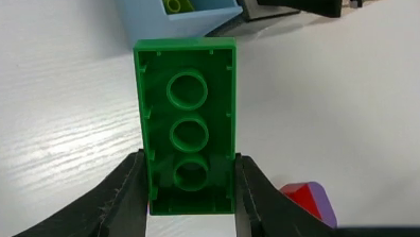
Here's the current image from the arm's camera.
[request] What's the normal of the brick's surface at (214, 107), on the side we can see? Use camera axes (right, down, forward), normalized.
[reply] x=0.03, y=0.42, z=-0.91
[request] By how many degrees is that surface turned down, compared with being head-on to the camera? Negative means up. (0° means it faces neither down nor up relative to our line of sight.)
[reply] 23
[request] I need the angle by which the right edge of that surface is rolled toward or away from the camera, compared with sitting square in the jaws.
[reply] Away by 2°.
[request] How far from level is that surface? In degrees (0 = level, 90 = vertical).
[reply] 47°.
